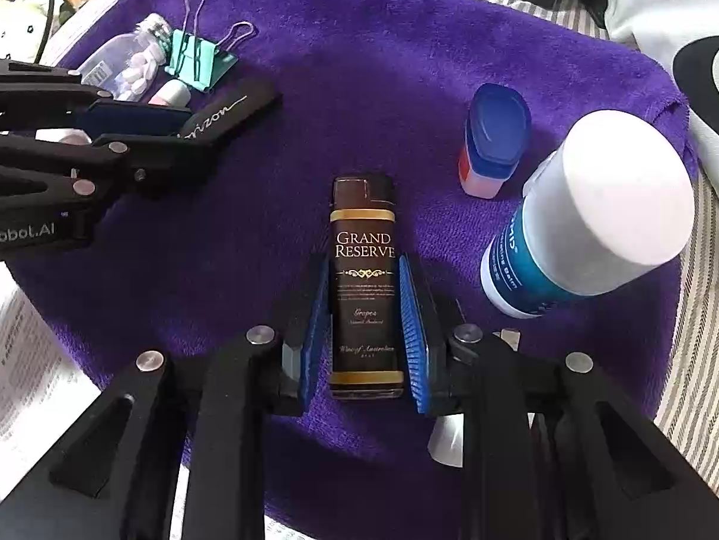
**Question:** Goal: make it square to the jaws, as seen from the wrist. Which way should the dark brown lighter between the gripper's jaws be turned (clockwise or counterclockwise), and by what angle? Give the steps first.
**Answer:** Ends: upper (365,173); lower (363,399)
Axis, lower to upper (right, down, forward): x=0.02, y=-0.97, z=0.23
Fingers: x=0.01, y=-0.50, z=0.87
Result: turn it 1 degree counterclockwise

